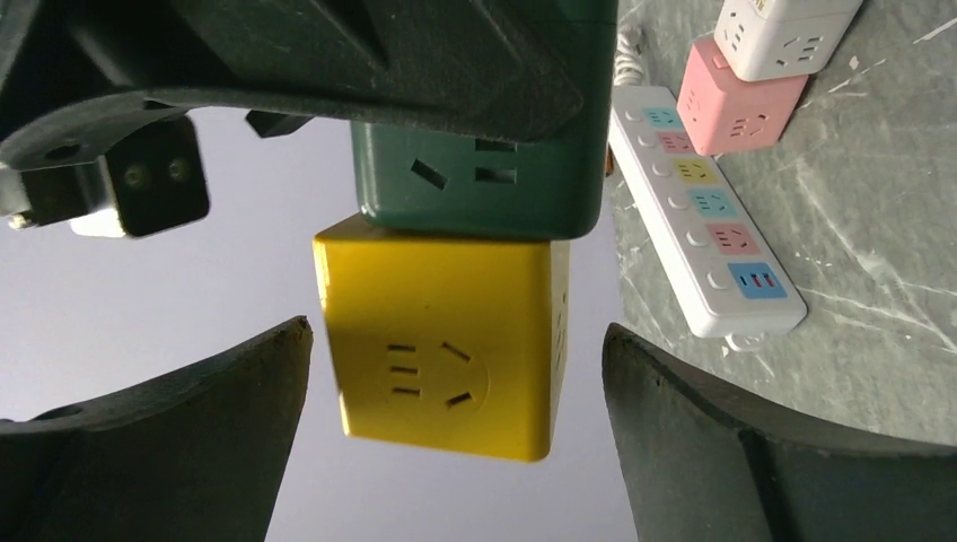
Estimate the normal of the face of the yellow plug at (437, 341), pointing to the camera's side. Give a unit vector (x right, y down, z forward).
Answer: (-0.24, 0.33, -0.91)
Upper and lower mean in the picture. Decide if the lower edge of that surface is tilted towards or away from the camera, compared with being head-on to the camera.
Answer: Away from the camera
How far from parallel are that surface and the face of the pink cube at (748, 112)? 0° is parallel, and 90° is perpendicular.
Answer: 40°
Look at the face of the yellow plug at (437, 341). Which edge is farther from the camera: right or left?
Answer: The left edge
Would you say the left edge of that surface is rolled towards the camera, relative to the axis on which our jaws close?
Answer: No
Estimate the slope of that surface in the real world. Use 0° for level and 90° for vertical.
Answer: 71°
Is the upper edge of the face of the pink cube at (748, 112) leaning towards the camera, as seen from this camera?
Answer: Yes
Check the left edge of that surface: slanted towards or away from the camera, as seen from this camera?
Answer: Towards the camera
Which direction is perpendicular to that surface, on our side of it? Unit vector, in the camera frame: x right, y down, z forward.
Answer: (0.10, 0.82, -0.57)
